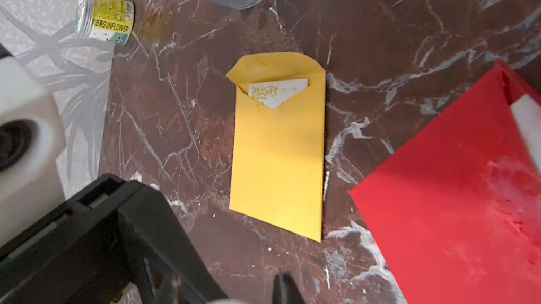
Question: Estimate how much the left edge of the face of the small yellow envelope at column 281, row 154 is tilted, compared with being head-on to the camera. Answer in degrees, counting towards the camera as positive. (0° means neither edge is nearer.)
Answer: -48

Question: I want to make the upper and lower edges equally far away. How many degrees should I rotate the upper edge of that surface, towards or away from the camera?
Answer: 0 degrees.

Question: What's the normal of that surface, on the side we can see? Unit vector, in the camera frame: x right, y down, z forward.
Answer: [-0.76, -0.01, -0.65]

